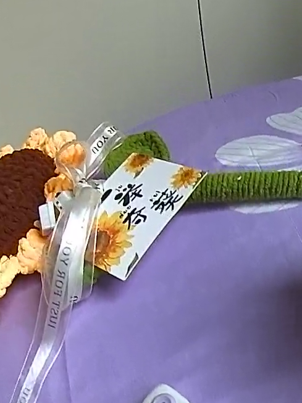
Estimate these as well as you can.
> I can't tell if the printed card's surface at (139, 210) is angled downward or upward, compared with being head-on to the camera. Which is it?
Upward
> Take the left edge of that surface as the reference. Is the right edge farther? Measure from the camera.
No
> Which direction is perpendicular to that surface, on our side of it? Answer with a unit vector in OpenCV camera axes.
x=-0.29, y=-0.68, z=-0.67
